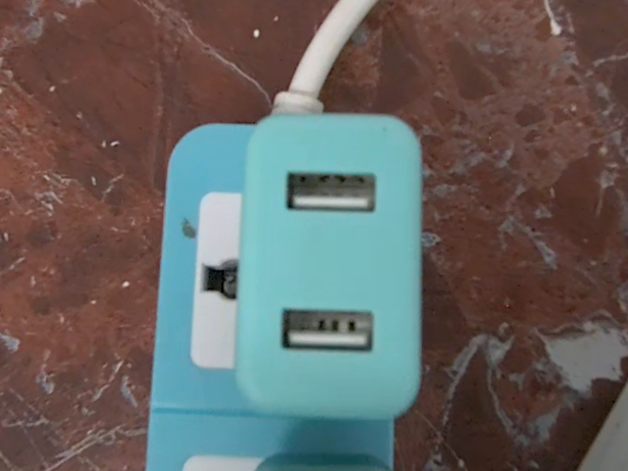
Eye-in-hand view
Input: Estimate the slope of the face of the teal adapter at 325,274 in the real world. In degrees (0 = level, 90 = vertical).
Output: 2°
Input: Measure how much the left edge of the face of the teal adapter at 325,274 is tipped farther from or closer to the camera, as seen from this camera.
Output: 1° farther
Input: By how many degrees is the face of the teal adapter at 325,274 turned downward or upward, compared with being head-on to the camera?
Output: 4° up
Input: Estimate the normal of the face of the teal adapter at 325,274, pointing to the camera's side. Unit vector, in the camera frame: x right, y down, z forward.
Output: (-0.03, -0.12, -0.99)
